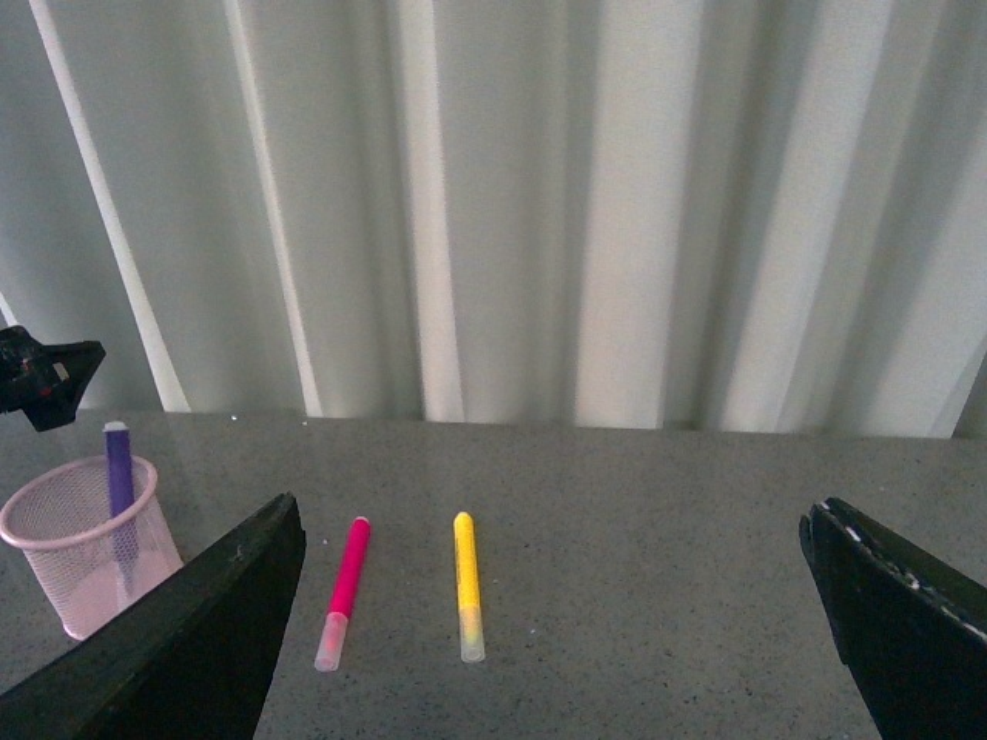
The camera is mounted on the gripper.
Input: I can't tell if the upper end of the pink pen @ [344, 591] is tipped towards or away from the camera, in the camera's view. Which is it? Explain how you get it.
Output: Ends: upper [363, 517]; lower [323, 671]
Axis, lower to upper (right, down, forward): x=0.01, y=-0.52, z=0.85
Result: Away from the camera.
